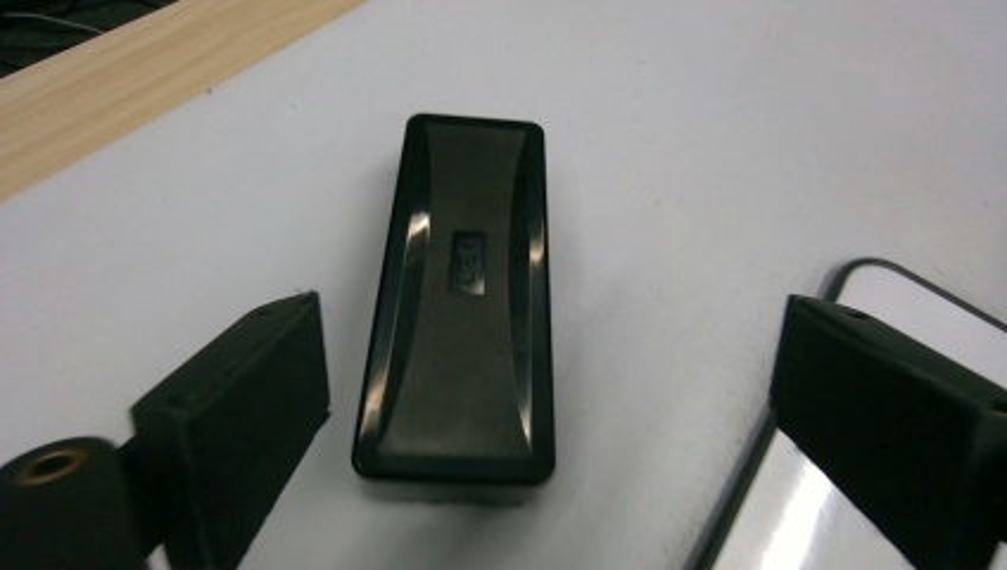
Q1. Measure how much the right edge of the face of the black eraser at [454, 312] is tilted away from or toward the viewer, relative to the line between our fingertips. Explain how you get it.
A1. Normal (right, down, forward): (0.09, -0.49, -0.87)
Line between the fingertips: (1.00, 0.00, 0.00)
Result: 5° away from the viewer

